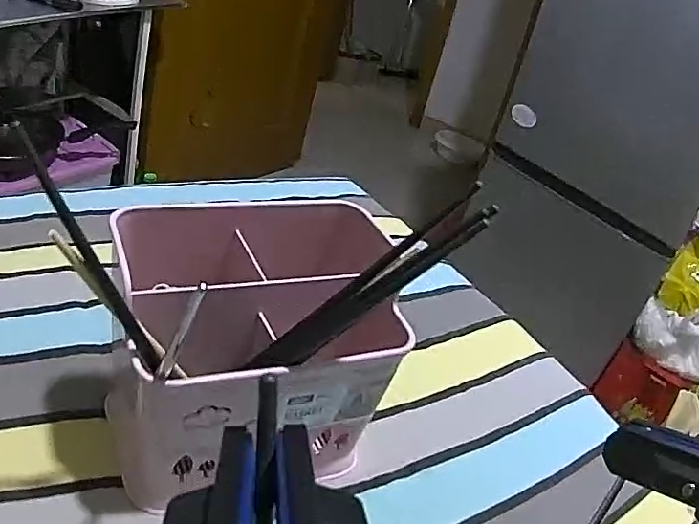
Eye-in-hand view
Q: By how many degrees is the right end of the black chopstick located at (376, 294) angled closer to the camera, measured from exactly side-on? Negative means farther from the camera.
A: 21
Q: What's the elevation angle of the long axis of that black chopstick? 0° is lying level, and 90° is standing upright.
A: 56 degrees
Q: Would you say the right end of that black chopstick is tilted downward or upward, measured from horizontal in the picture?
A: upward
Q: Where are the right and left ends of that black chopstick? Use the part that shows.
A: (498, 209) and (252, 378)
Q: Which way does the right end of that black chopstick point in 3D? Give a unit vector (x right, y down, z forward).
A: [0.76, -0.55, -0.35]
